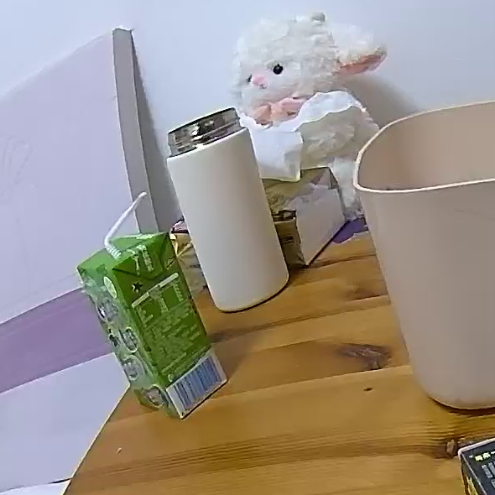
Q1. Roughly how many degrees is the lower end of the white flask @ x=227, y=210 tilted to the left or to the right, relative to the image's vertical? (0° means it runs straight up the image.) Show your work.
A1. Ends: lower x=255, y=304; upper x=203, y=116
Result: Right by 15 deg

